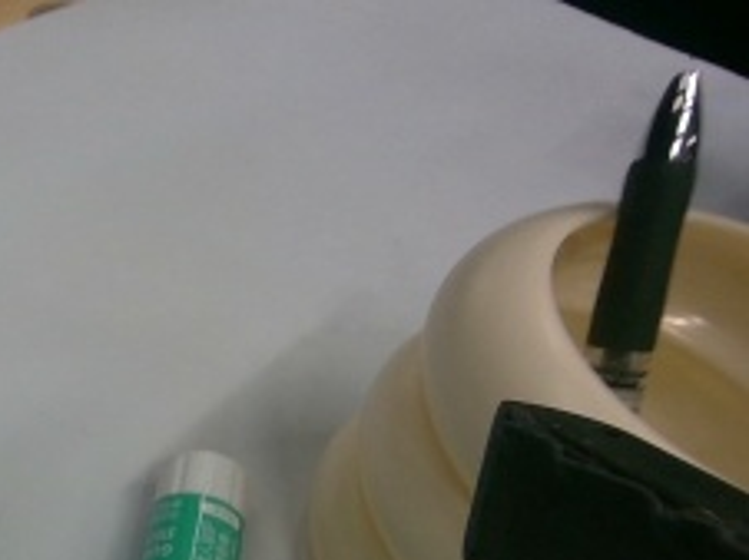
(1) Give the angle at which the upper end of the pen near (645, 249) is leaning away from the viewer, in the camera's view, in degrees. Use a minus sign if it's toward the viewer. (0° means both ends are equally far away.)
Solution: 3
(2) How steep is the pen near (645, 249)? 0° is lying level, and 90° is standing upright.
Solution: 48 degrees
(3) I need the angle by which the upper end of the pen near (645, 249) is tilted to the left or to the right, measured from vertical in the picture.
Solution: 14 degrees right
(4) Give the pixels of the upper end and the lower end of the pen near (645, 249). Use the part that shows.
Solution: (691, 73) and (605, 405)
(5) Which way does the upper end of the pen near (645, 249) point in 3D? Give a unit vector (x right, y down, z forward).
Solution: x=0.13, y=-0.99, z=0.00
